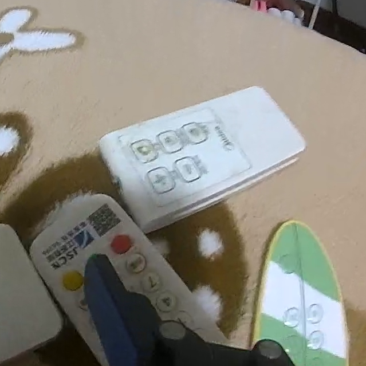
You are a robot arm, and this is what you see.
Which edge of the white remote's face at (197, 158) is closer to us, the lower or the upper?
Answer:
the lower edge
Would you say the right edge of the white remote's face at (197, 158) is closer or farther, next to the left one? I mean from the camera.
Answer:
farther
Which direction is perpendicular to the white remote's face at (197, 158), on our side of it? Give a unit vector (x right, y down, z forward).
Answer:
[0.24, -0.50, -0.83]
